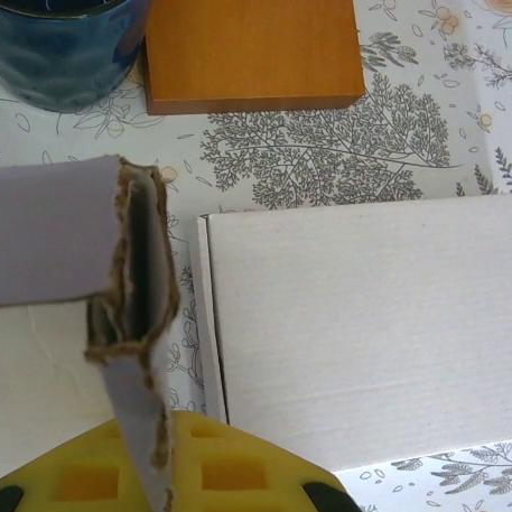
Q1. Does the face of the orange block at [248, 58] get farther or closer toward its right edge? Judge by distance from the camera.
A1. farther

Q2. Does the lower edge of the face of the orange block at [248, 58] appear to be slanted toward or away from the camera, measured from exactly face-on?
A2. toward

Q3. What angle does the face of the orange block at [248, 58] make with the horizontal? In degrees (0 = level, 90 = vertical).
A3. 2 deg

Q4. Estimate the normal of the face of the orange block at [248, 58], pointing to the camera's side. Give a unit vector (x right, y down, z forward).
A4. [0.37, -0.07, -0.93]

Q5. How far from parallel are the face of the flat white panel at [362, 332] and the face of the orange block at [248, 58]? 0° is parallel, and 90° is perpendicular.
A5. 1 deg

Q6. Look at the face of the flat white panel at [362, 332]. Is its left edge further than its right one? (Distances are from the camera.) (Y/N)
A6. N

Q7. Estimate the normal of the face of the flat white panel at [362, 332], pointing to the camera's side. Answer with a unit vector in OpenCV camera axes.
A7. [0.36, -0.09, -0.93]

